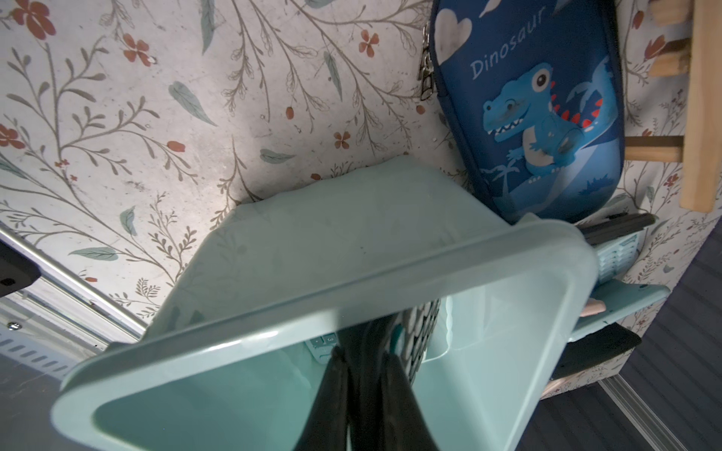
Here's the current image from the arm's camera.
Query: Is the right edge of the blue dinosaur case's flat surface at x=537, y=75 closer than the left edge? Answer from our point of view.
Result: No.
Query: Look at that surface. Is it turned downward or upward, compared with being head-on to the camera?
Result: Down.
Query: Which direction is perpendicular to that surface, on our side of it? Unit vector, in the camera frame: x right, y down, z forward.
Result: [0.12, 0.52, -0.84]
